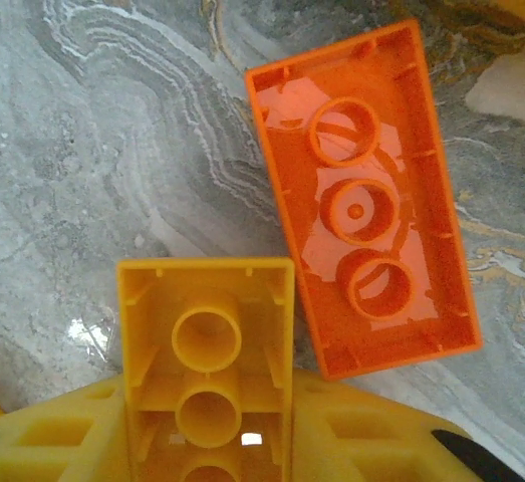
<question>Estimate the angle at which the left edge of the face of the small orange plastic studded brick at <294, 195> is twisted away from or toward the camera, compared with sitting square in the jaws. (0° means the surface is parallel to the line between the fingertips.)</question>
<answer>6° away from the camera</answer>
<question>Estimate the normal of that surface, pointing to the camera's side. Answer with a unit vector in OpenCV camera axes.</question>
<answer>[0.03, 0.14, -0.99]</answer>
